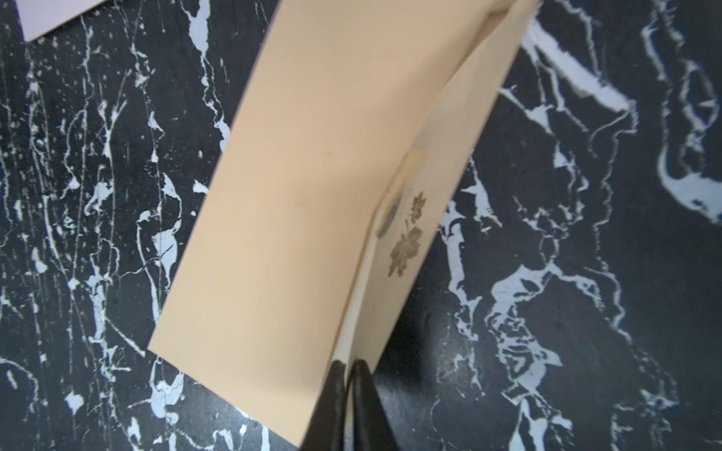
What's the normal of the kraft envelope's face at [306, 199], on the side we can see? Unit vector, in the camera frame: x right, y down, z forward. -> x=-0.11, y=0.00, z=-0.99
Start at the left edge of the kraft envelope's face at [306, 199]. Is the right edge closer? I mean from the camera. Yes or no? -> yes
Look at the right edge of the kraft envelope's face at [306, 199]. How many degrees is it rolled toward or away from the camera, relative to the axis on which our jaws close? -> 8 deg toward the camera
